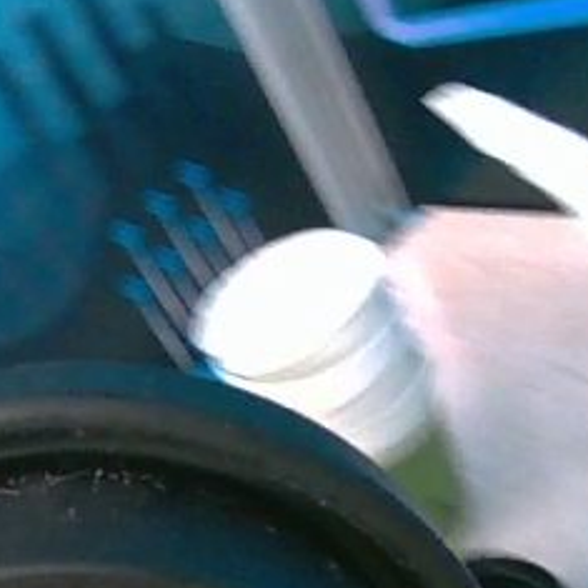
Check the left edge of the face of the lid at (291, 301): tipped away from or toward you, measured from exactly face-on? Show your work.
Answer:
Normal (right, down, forward): [-0.46, -0.70, -0.55]
Result: away
